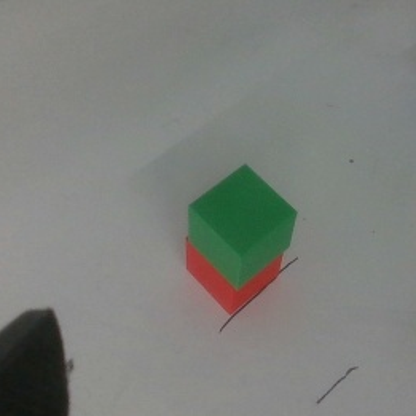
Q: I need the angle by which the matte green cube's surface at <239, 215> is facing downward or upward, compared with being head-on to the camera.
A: 22° upward
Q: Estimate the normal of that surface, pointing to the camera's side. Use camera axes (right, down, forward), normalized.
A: x=-0.01, y=-0.38, z=-0.92
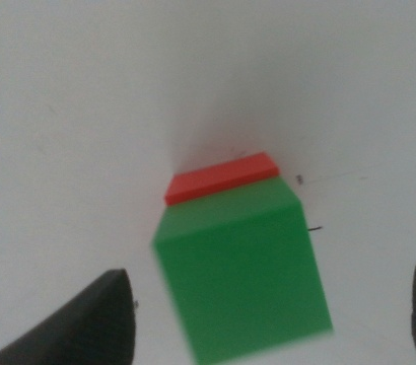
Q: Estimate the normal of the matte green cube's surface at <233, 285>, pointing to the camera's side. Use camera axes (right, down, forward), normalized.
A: x=0.02, y=0.11, z=-0.99
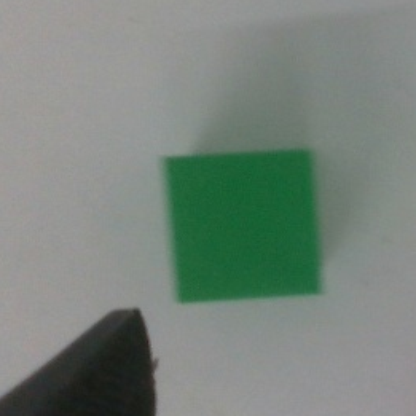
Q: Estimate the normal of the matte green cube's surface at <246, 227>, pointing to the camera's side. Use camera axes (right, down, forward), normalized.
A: x=0.01, y=0.01, z=-1.00
